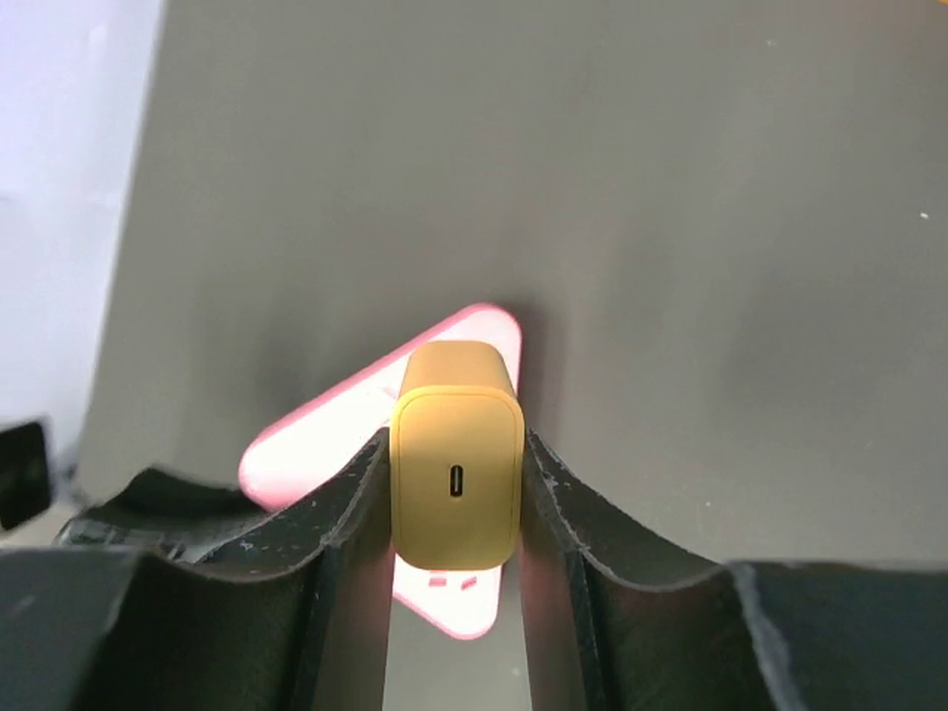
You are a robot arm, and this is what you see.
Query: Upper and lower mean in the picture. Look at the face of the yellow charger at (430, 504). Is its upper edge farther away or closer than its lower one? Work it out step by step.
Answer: Normal (right, down, forward): (0.03, 0.27, -0.96)
Result: Closer.
